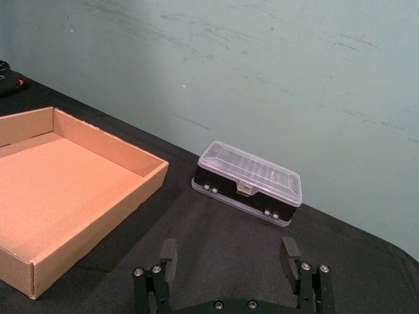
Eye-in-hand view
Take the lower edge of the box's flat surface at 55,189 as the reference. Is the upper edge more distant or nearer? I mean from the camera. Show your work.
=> Normal (right, down, forward): (0.32, -0.84, -0.44)
Result: More distant
